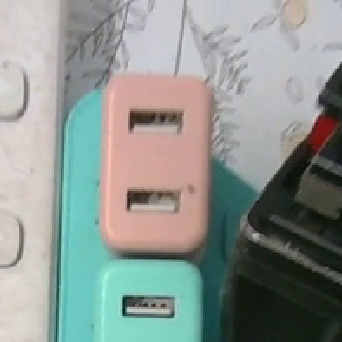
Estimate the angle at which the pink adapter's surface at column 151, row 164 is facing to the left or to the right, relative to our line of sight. 2 deg right
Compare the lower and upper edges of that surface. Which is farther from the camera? Upper
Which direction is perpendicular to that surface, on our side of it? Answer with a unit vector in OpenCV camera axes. (0.05, -0.23, -0.97)
